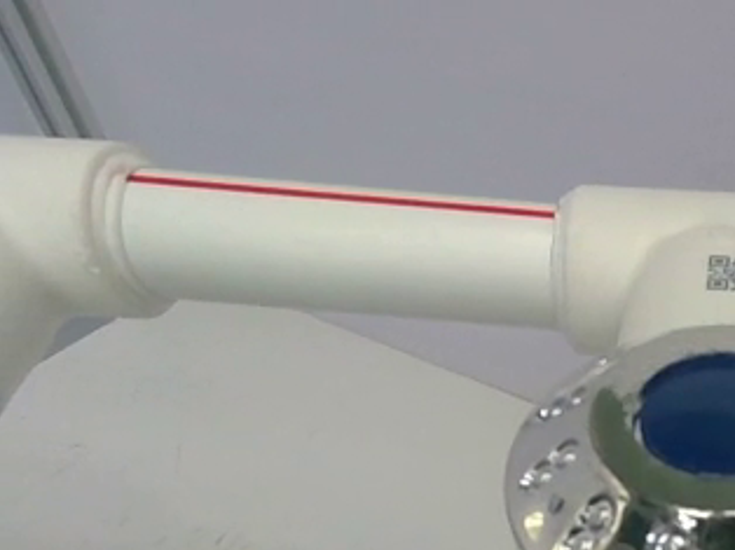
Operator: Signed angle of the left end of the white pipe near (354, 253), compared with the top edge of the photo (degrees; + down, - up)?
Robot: -5
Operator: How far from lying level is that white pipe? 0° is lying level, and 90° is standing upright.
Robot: 2°.
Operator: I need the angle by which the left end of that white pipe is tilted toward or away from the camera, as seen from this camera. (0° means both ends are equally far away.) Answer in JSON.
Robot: {"direction": "away", "degrees": 21}
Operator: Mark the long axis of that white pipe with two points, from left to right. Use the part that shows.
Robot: (117, 231) and (555, 272)
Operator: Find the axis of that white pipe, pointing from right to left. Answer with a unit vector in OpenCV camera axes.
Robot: [-0.94, -0.04, 0.33]
